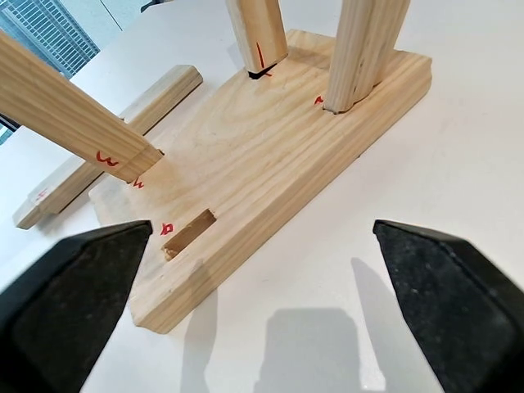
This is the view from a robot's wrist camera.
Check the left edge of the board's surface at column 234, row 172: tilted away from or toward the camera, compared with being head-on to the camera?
away

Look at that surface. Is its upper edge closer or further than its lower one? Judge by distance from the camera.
further

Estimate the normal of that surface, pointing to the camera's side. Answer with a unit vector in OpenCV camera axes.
x=-0.34, y=-0.54, z=-0.77

